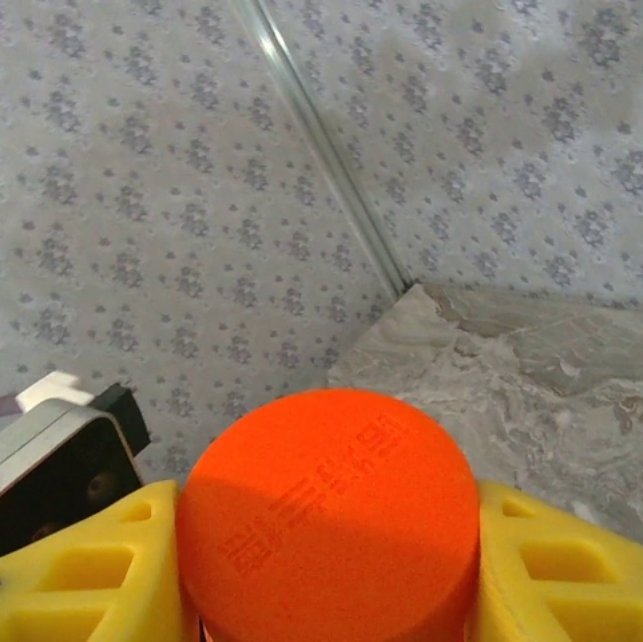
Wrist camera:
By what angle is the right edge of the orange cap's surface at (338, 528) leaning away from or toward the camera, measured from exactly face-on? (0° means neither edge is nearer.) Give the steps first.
Normal (right, down, forward): [-0.07, -0.76, -0.65]
Result: 3° toward

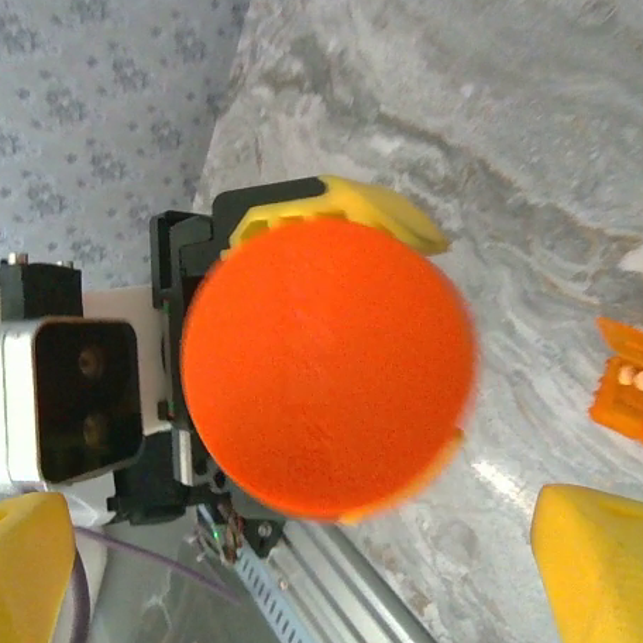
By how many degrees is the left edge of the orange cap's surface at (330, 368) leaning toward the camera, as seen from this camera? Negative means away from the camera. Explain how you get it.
Normal (right, down, forward): [-0.23, -0.03, -0.97]
Result: -13

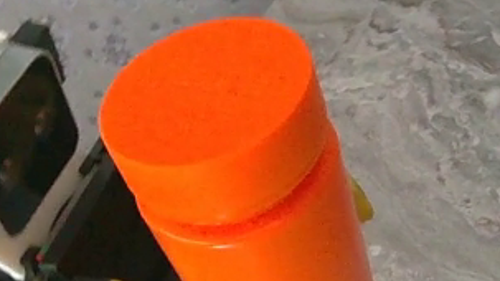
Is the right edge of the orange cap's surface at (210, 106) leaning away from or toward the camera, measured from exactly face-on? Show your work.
Normal (right, down, forward): [-0.24, -0.66, -0.71]
Result: Toward

